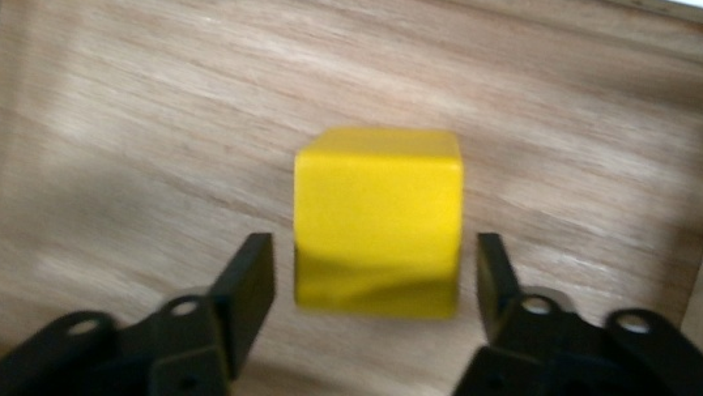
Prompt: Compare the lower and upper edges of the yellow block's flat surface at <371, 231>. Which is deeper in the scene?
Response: lower

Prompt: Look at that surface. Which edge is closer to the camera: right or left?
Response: right

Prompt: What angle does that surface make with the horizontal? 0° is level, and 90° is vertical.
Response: 6°

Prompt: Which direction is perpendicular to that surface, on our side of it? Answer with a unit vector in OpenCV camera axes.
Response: [-0.18, 0.24, -0.95]

